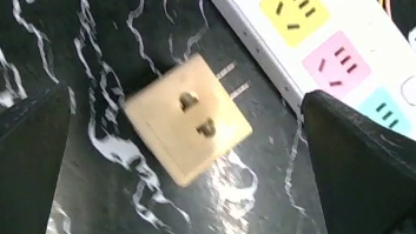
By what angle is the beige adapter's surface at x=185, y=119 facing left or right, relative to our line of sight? 10° right.
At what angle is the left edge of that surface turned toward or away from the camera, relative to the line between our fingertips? 11° toward.
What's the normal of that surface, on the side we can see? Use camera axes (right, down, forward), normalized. (0.22, 0.03, -0.97)
